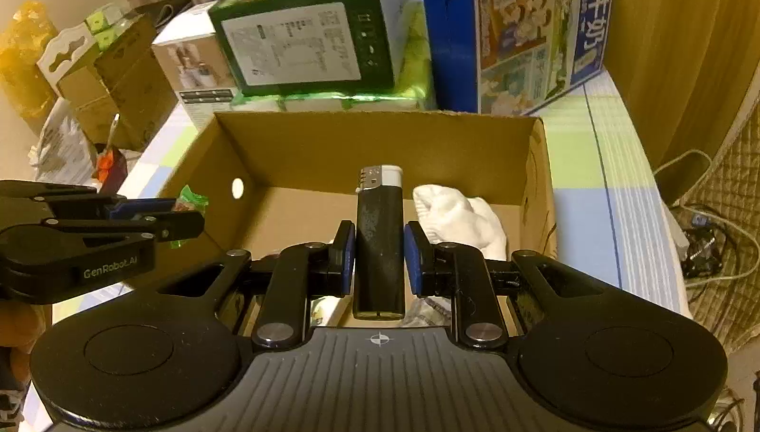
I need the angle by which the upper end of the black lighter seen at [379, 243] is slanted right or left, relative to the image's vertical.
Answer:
1 deg right
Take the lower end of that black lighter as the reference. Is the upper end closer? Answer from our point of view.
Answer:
no
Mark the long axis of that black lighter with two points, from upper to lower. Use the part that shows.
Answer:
[380, 165] and [378, 321]
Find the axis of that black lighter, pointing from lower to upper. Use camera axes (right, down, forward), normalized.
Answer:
(0.01, -0.95, 0.33)
